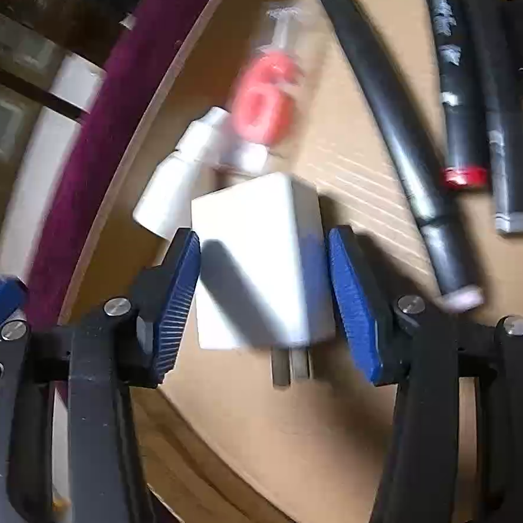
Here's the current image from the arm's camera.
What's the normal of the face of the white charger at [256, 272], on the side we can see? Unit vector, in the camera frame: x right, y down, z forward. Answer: (-0.52, 0.00, -0.86)
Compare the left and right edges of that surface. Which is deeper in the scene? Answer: left
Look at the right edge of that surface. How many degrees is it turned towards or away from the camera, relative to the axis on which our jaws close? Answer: 31° towards
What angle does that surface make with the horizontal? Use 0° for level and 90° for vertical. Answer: 4°
